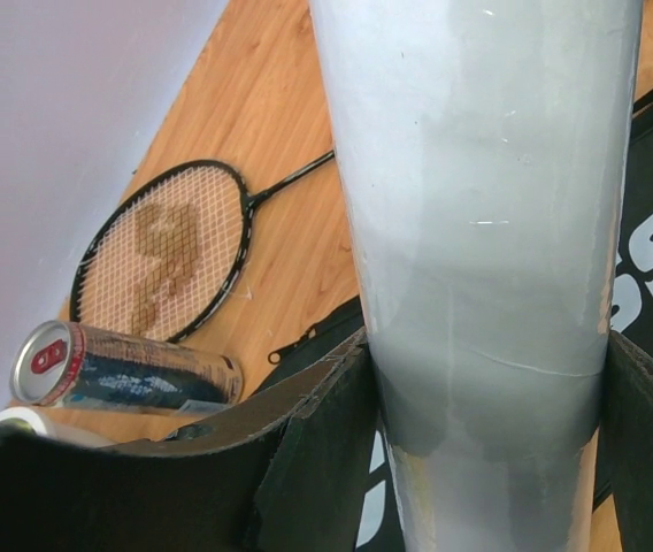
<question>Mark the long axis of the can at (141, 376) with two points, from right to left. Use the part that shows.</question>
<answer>(242, 391) and (16, 359)</answer>
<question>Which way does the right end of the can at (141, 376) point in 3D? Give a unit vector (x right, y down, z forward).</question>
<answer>[0.64, 0.32, 0.70]</answer>
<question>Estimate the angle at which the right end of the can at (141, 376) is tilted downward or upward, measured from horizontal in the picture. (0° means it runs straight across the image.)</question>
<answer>8° downward</answer>
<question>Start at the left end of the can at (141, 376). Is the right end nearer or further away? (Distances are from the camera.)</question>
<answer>further away</answer>
